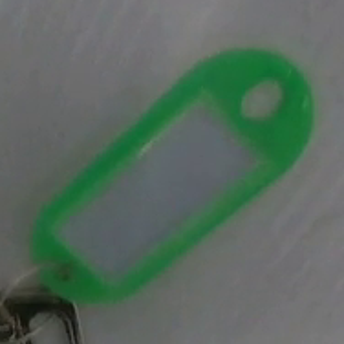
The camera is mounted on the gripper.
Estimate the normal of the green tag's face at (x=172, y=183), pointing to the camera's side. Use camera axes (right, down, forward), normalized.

x=0.17, y=0.34, z=-0.92

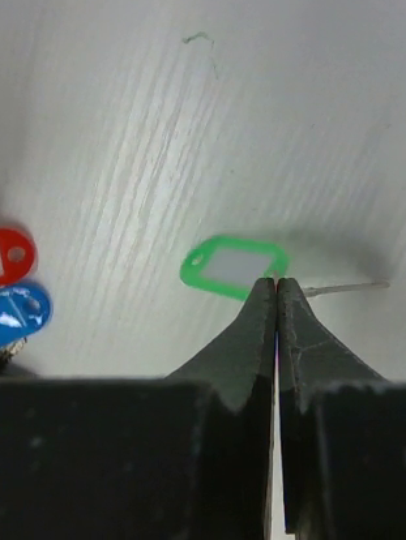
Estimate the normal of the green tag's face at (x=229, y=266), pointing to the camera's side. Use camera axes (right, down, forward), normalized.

x=-0.26, y=0.30, z=-0.92

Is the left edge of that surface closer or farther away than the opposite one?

farther away

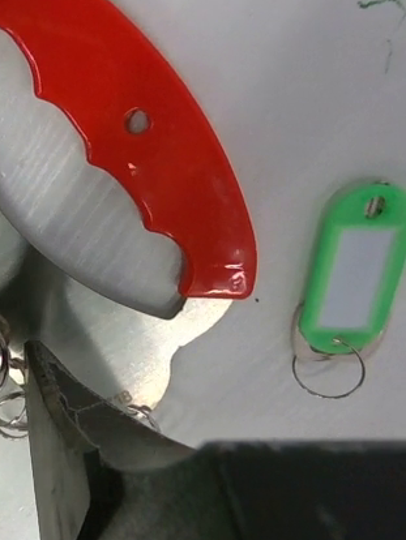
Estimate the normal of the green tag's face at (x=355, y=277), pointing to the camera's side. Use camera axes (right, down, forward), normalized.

x=0.22, y=0.34, z=-0.91

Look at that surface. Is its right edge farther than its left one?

yes

